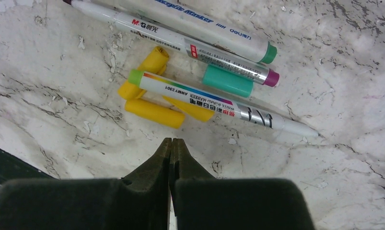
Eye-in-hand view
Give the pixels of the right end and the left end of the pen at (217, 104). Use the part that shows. (317, 136) and (128, 75)
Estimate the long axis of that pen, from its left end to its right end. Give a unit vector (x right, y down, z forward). [0.94, 0.29, 0.18]
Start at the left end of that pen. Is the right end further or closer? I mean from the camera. Further.
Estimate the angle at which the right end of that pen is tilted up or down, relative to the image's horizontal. Down by 18 deg.
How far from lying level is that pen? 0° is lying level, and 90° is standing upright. 7 deg.
